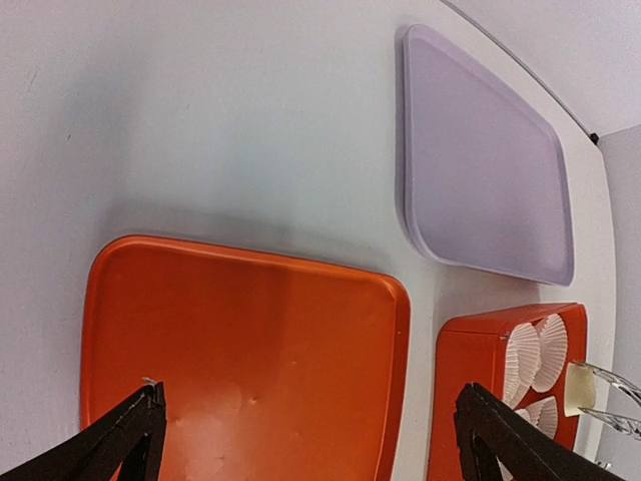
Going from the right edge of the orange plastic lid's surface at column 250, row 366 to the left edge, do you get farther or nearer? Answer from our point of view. Nearer.
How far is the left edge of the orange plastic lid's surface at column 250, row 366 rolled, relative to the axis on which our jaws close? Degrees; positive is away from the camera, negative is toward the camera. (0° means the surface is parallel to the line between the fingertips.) -27
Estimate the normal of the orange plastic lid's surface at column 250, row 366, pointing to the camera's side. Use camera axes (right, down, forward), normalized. (0.47, -0.12, -0.87)
